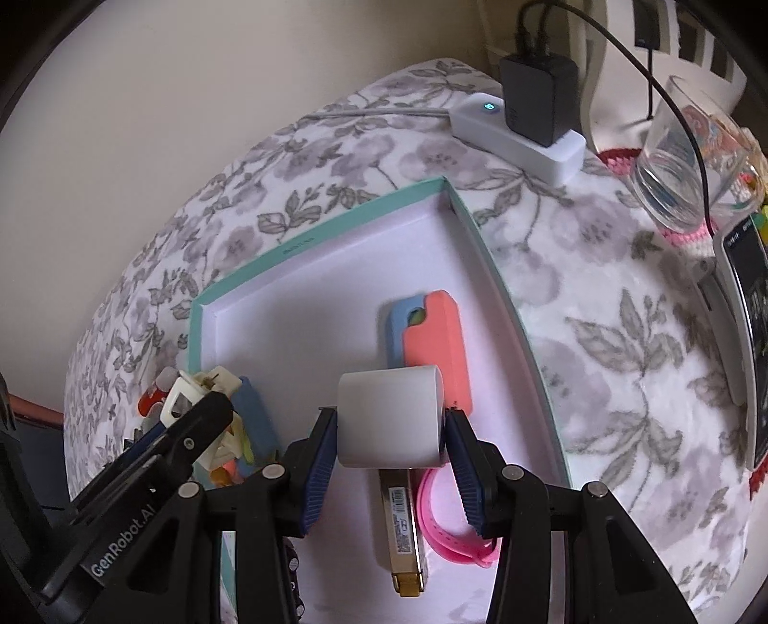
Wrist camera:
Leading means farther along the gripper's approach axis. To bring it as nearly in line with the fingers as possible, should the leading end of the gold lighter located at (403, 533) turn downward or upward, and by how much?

turn it 58 degrees down

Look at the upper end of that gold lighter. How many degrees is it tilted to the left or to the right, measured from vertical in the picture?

9 degrees left

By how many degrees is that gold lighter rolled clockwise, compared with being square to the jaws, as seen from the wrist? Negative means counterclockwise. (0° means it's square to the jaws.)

-9

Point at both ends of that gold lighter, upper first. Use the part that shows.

(394, 468) and (413, 597)

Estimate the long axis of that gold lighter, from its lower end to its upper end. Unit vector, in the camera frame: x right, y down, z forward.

x=-0.13, y=-0.91, z=0.38

